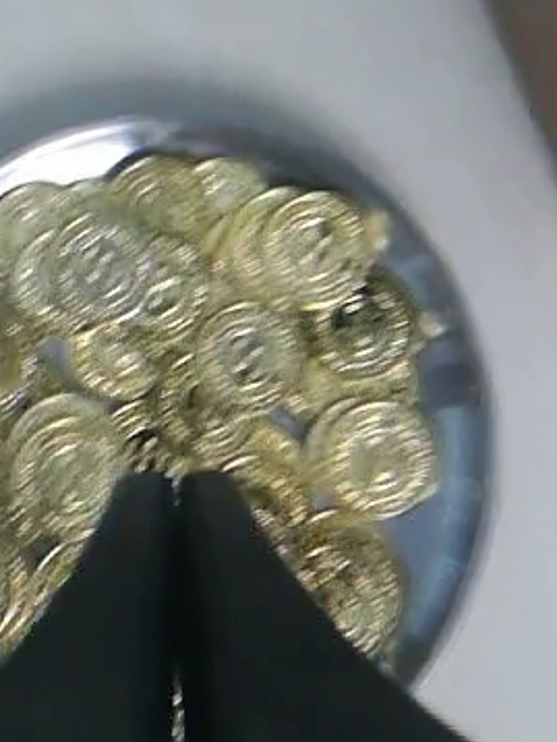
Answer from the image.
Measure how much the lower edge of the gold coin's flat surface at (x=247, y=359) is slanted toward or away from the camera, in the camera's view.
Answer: 1° away
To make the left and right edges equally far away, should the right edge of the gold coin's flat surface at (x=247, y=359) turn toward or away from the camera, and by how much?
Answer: Turn it 4° toward the camera
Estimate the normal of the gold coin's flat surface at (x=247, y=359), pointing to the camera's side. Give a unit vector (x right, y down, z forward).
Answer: (0.11, 0.03, -0.99)
